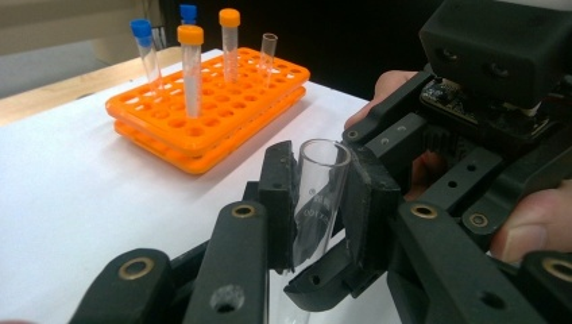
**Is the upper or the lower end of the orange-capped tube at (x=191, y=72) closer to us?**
The upper end

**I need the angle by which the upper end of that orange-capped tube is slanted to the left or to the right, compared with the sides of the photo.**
3° to the left

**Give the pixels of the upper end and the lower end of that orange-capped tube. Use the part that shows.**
(x=189, y=25) and (x=193, y=116)

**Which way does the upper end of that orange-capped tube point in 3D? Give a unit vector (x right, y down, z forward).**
x=0.14, y=-0.80, z=-0.59

